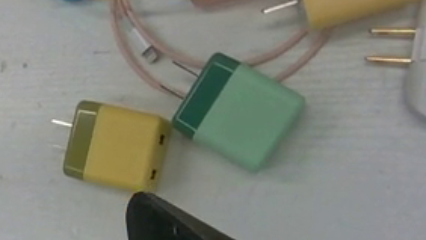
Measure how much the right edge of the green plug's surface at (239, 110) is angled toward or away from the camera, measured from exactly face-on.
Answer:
Toward by 7 deg.
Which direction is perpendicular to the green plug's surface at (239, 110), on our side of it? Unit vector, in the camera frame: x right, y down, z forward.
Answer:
x=-0.16, y=-0.05, z=-0.99
